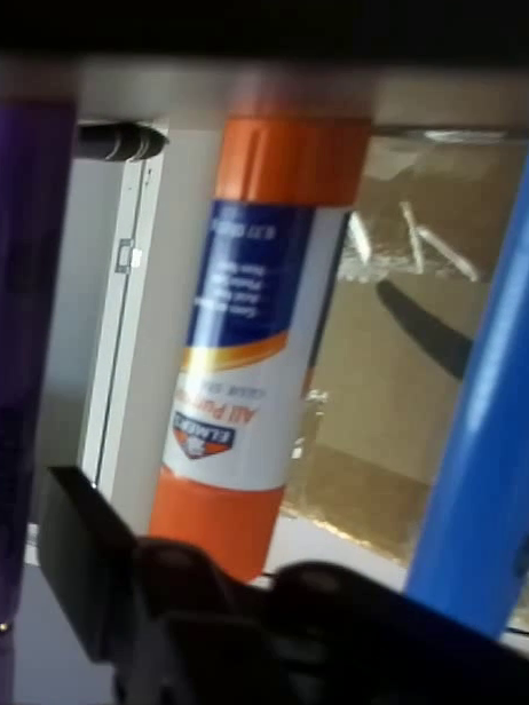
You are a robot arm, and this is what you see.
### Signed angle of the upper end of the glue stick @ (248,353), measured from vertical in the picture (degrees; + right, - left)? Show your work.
Ends: upper (299,118); lower (201,570)
Result: 12

